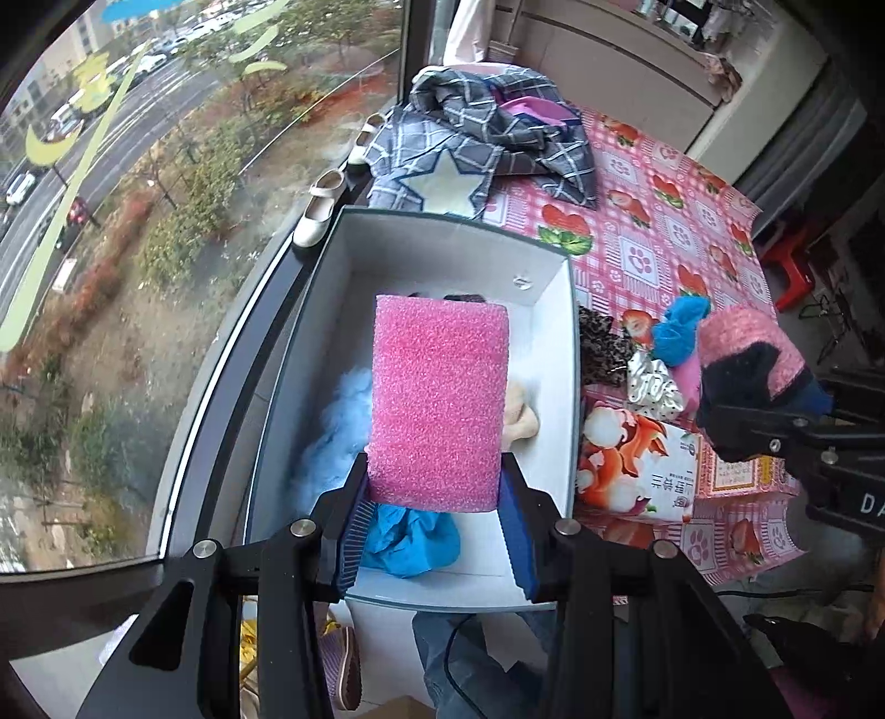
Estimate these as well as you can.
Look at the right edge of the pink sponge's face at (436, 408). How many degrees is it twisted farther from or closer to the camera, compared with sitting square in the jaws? 2 degrees farther from the camera.
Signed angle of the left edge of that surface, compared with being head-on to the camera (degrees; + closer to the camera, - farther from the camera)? 3
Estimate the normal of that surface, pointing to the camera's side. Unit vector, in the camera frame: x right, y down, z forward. [0.07, -0.02, -1.00]
